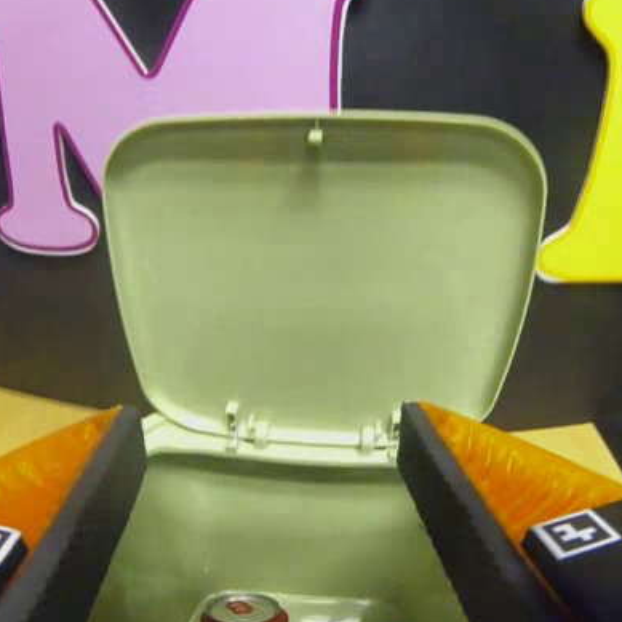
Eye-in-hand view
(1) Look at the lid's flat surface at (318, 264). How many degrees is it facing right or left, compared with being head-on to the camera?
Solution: 3 deg left
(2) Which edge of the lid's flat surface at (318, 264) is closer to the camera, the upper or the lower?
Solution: upper
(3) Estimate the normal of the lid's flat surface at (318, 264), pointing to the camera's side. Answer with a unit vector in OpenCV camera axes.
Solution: x=-0.07, y=0.50, z=-0.87
